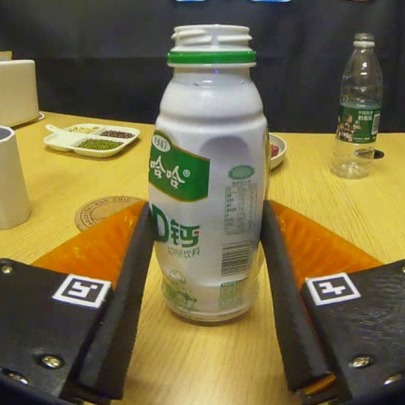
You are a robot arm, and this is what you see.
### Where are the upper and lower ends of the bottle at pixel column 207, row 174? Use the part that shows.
column 216, row 24 and column 199, row 321

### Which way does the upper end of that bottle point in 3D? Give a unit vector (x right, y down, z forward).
x=0.04, y=-0.90, z=-0.44

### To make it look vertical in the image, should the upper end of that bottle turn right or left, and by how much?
Turn it 3 deg left.

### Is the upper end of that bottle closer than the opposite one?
Yep.

